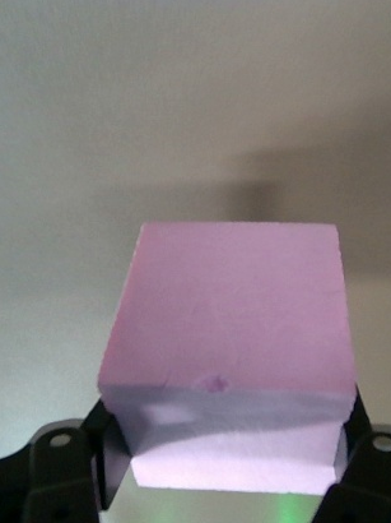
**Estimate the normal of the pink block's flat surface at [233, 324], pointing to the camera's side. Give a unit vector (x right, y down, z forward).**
x=-0.09, y=-0.65, z=-0.75

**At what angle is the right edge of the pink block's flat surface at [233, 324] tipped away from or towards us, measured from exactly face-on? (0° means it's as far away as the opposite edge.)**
3° towards.

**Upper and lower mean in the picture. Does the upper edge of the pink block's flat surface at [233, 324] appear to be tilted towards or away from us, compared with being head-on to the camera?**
Away.

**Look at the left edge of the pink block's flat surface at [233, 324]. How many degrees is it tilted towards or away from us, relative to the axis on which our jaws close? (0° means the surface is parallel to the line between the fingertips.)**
1° towards.

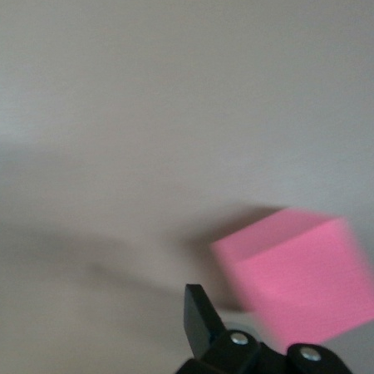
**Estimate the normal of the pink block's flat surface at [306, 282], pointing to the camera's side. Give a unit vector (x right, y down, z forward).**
x=0.12, y=0.02, z=-0.99

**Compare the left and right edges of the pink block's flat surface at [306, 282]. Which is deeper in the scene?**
Right.

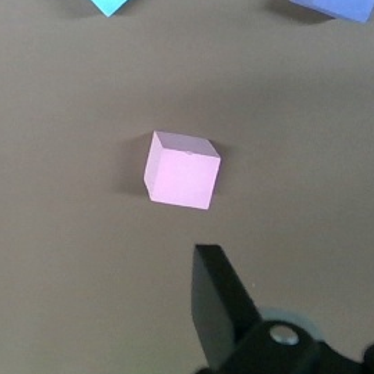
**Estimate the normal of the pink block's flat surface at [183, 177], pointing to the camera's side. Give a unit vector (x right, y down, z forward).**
x=0.18, y=0.39, z=-0.90

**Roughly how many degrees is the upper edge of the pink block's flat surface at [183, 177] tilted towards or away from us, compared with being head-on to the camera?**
22° towards.

